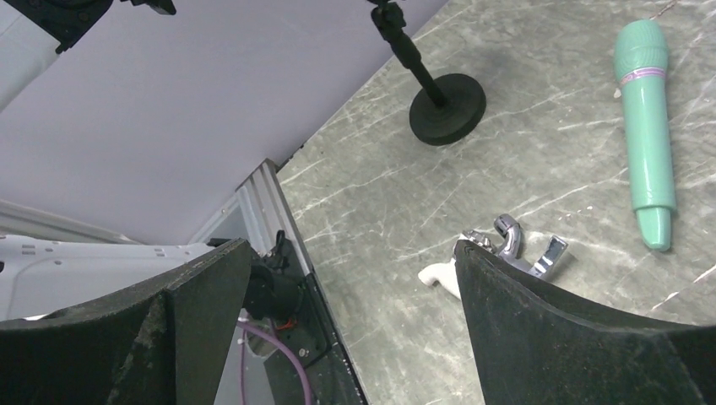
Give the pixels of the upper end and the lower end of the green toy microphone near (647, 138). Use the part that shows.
(635, 21) and (658, 250)
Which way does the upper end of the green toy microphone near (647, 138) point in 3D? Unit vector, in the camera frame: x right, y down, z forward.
x=0.13, y=-0.95, z=0.27
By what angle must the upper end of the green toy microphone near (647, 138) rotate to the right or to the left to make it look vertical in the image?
Turn it to the right by 6°.
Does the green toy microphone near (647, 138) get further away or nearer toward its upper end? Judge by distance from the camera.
Further away.
